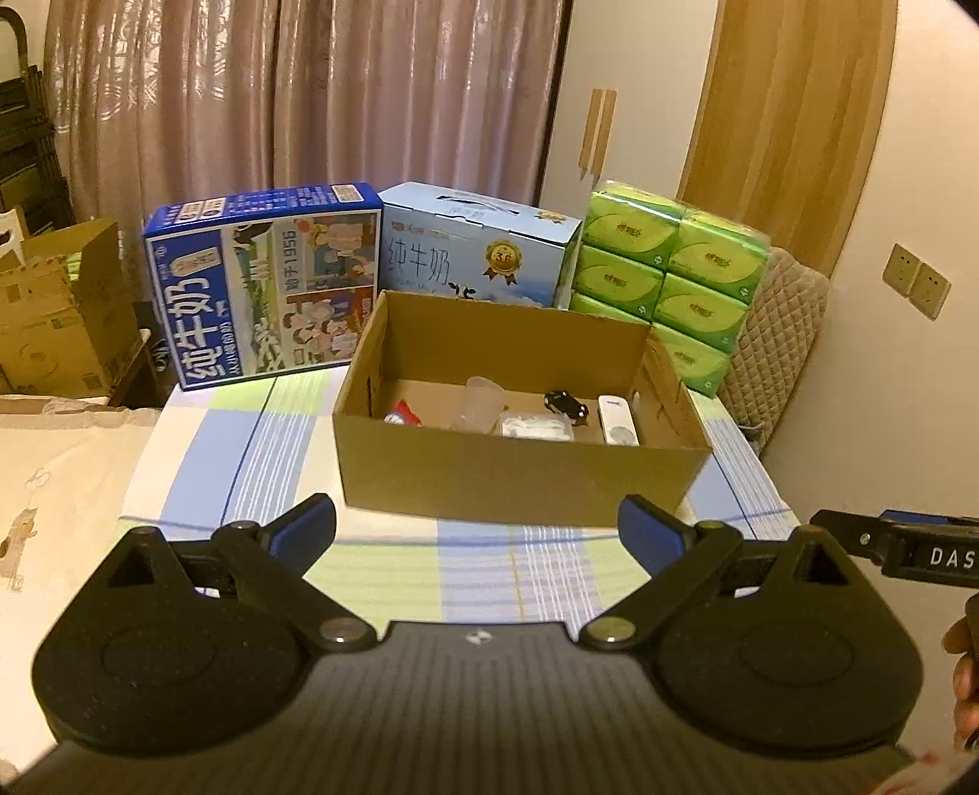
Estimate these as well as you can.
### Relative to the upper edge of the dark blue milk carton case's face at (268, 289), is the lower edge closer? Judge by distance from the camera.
No

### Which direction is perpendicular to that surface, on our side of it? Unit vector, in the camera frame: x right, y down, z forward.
x=0.43, y=0.65, z=-0.63

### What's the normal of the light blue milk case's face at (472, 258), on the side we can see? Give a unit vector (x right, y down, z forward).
x=-0.33, y=0.57, z=-0.75

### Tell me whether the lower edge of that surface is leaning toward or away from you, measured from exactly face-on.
Away from me

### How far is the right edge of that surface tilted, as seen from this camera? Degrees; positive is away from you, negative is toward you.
-22

